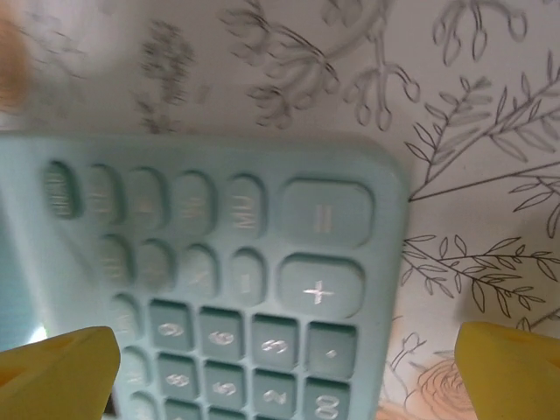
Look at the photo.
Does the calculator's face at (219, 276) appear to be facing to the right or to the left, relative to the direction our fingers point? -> To the left.
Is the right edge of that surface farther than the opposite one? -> Nope.
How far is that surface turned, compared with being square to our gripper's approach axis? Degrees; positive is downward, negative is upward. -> -3
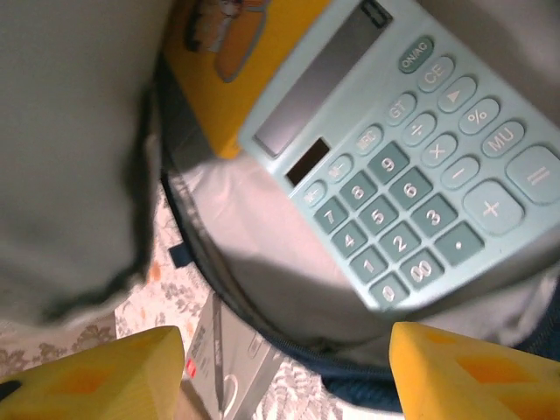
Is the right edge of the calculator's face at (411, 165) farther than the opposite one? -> Nope.
